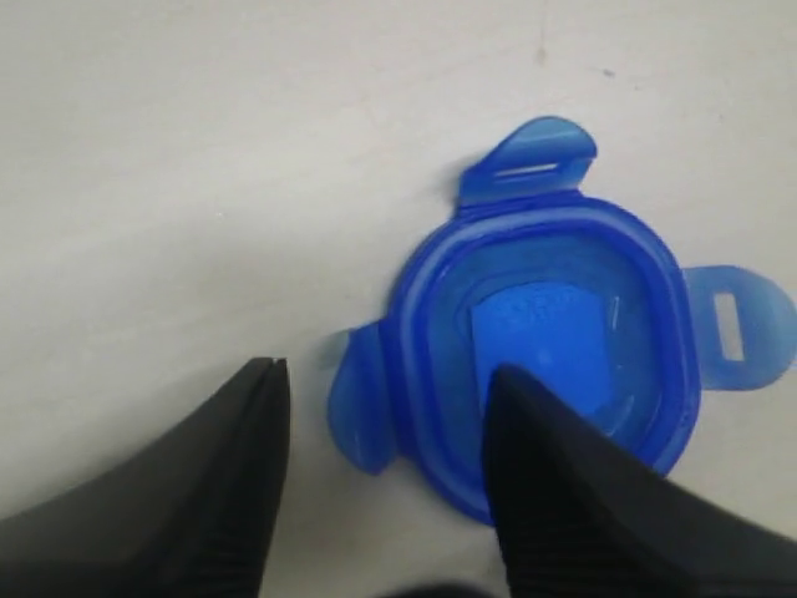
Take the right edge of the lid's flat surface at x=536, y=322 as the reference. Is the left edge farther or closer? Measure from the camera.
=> Closer.
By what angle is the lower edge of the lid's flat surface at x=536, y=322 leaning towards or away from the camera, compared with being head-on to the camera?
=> Away by 6 deg.
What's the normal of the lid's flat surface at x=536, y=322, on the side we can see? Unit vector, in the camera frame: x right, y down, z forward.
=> [0.22, 0.06, -0.97]
